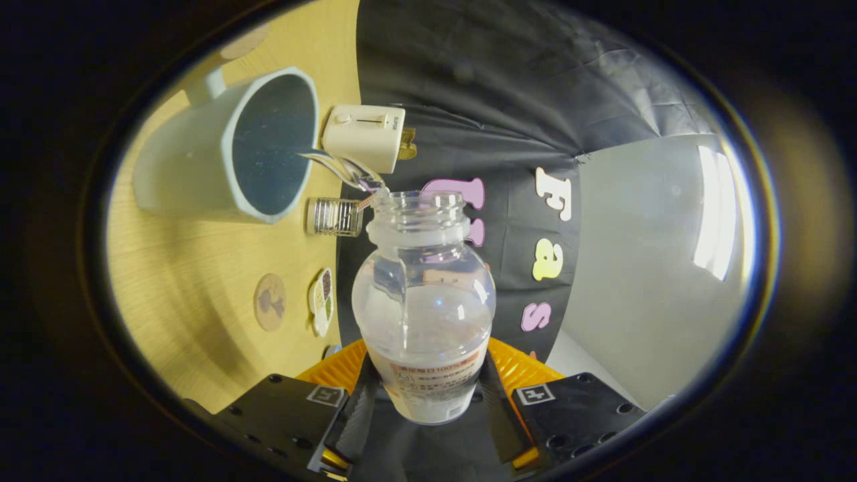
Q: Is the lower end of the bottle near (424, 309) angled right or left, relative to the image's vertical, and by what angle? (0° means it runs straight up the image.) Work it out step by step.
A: Ends: lower (435, 424); upper (417, 191)
Result: 4 deg right
